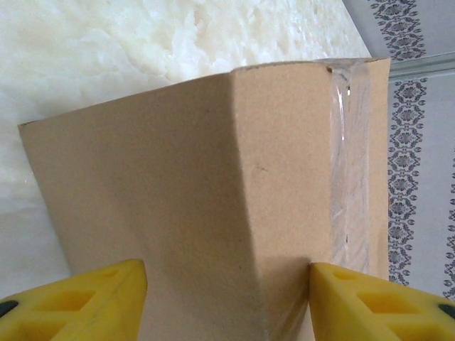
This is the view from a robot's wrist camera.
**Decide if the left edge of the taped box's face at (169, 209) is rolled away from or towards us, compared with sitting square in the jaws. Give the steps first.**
Normal (right, down, forward): x=-0.62, y=0.30, z=-0.72
Line between the fingertips: x=1.00, y=0.01, z=0.01
Result: away from us

